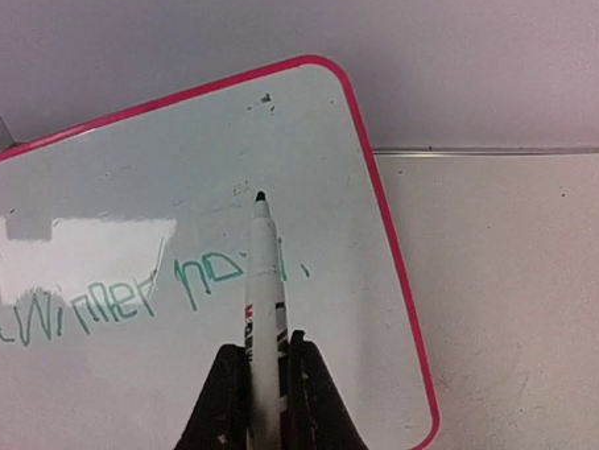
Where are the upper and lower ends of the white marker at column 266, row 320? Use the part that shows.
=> column 264, row 191 and column 268, row 449
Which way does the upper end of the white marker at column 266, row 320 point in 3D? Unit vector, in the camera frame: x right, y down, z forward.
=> x=-0.07, y=-0.61, z=0.79
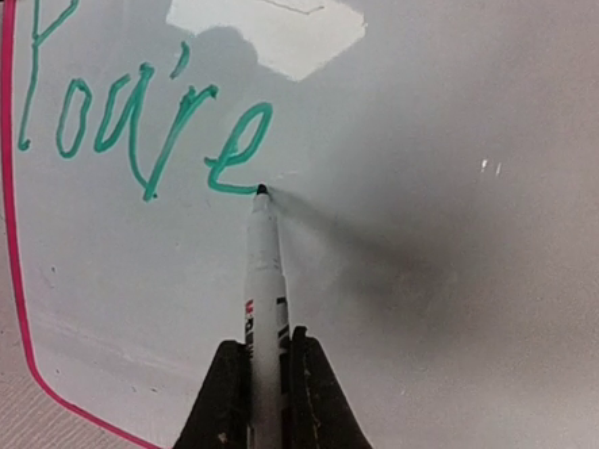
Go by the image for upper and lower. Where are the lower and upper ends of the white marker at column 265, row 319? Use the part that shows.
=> column 268, row 448 and column 262, row 191
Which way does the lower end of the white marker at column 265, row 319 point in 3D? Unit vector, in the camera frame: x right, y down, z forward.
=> x=0.08, y=0.53, z=-0.84
